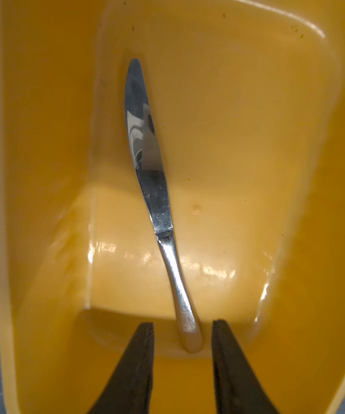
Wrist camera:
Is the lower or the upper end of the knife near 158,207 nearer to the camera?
The upper end.

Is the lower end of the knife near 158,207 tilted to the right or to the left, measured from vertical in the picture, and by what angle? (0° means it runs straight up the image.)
To the right by 14°.

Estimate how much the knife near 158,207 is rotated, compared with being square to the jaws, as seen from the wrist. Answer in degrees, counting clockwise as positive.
-13

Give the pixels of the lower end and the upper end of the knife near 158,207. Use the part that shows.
194,352 and 123,60

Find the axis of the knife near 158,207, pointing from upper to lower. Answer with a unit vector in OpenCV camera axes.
(0.22, 0.92, 0.32)

